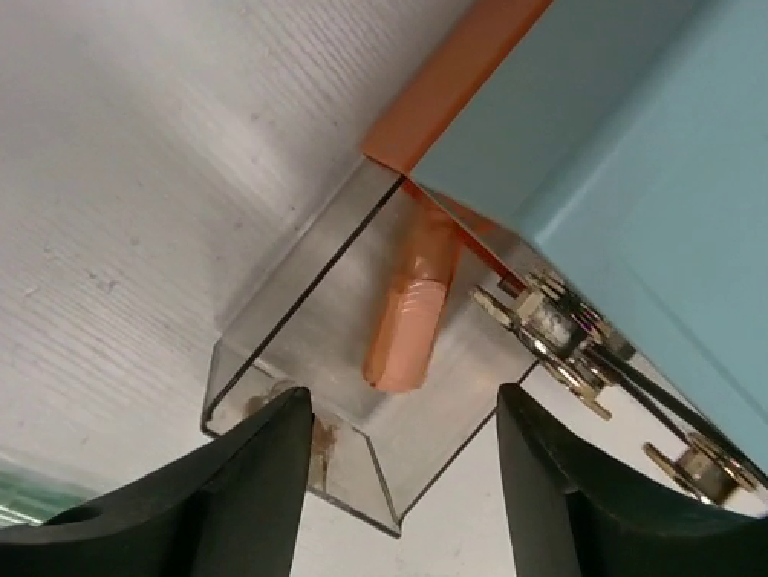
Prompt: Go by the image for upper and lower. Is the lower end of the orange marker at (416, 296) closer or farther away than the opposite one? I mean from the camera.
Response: Farther away.

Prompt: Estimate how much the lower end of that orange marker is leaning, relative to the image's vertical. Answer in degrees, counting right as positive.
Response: -16

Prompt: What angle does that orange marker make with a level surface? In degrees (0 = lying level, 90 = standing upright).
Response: 5°.

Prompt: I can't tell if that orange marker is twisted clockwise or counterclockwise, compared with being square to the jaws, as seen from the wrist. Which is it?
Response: Clockwise.

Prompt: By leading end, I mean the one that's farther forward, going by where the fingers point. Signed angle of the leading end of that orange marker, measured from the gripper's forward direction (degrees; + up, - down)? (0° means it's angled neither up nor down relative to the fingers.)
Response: 51

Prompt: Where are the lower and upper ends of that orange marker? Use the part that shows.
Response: (389, 392) and (443, 199)

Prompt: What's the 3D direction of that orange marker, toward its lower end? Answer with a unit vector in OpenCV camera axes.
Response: x=-0.26, y=0.95, z=0.15

